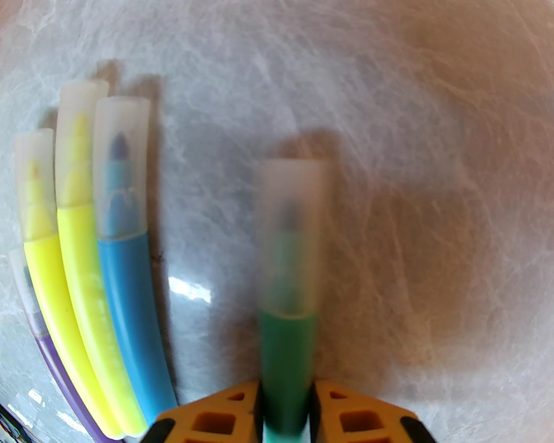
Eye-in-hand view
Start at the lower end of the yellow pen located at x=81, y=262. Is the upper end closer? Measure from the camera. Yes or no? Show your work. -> Ends: upper x=79, y=81; lower x=139, y=435
Axis, lower to upper (right, down, forward): (0.01, -0.98, -0.18)
Result: Yes.
